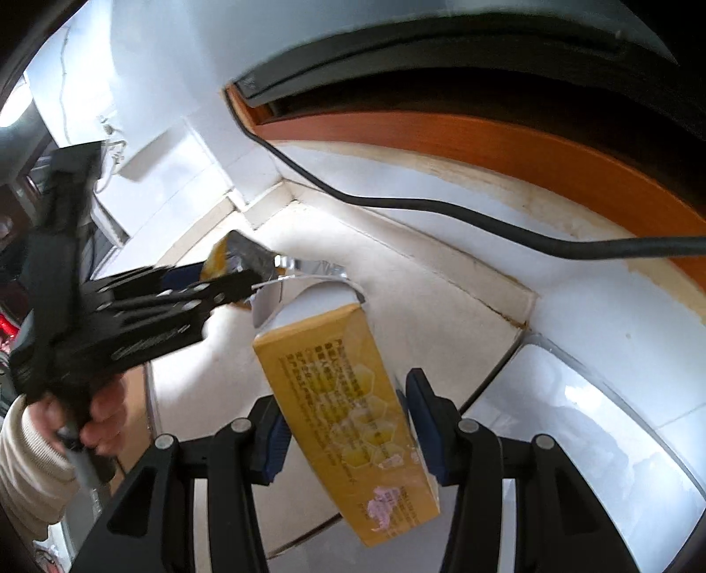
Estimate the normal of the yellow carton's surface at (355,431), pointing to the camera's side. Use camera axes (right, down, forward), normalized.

[0.11, -0.02, -0.99]

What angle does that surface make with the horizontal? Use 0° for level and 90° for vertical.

46°.

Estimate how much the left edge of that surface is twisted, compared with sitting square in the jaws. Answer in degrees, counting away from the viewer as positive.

-6

